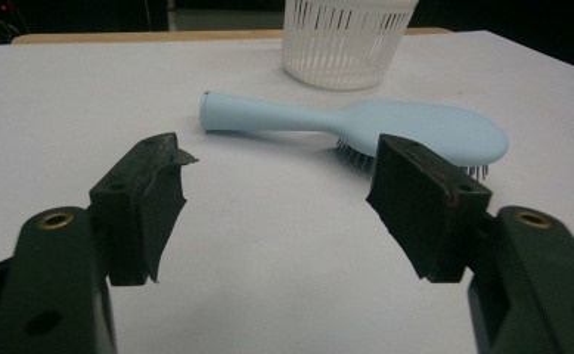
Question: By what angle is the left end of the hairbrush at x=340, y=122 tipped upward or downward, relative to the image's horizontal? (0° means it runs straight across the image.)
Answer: 4° upward

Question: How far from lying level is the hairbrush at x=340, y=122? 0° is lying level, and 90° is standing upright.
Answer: 8°

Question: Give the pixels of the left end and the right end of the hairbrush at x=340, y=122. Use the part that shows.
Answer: x=200, y=113 and x=511, y=133

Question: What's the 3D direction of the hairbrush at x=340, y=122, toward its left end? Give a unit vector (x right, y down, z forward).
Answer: [-0.99, -0.09, 0.06]

